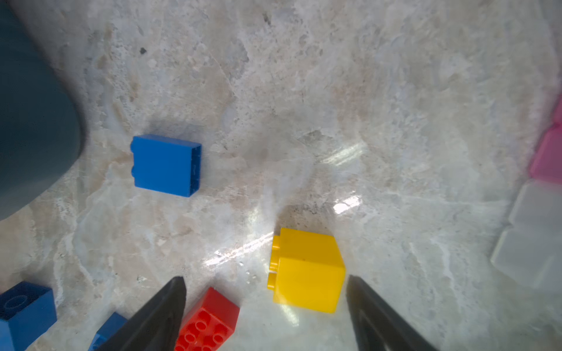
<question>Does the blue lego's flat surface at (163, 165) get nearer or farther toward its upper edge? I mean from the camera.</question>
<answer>Nearer</answer>
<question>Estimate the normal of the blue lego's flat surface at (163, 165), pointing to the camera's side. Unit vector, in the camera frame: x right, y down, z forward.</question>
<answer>x=-0.04, y=0.26, z=-0.96</answer>
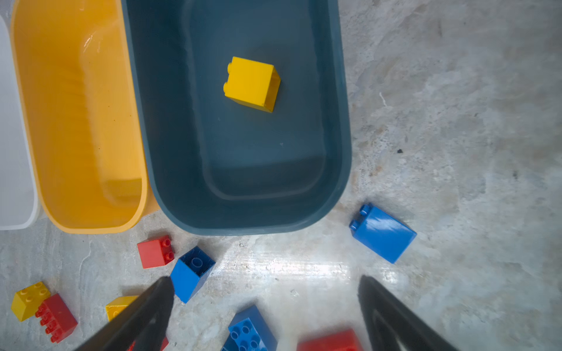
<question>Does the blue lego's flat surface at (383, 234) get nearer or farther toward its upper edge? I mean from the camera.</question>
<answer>Nearer</answer>
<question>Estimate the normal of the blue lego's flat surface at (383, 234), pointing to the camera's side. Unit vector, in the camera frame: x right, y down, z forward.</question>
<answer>x=-0.23, y=0.09, z=-0.97</answer>
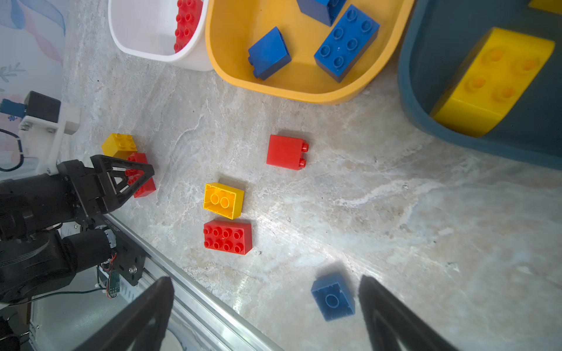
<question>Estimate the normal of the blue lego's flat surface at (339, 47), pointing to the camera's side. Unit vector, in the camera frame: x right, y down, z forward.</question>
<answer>x=-0.35, y=0.10, z=-0.93</answer>
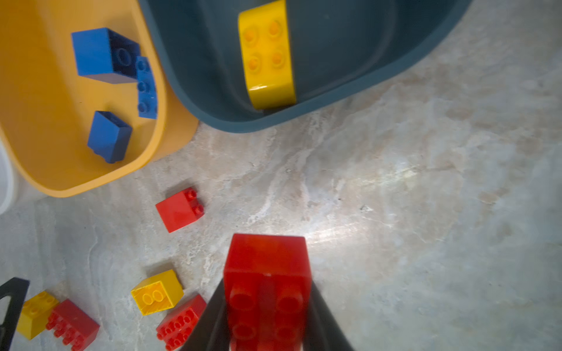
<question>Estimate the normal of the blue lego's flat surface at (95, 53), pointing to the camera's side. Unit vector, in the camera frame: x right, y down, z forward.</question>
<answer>x=-0.16, y=0.21, z=-0.96</answer>
